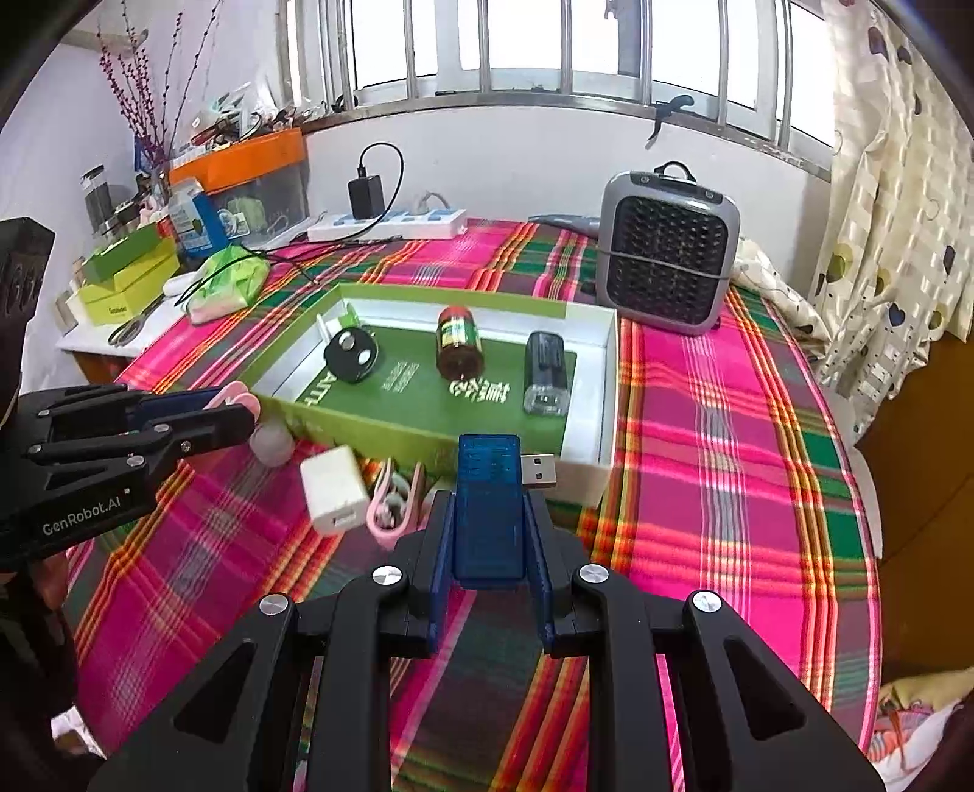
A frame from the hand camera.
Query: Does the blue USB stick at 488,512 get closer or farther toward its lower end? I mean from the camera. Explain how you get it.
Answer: Ends: lower 486,589; upper 490,435
Axis, upper to lower (right, down, forward): [-0.03, 0.75, -0.66]
Result: closer
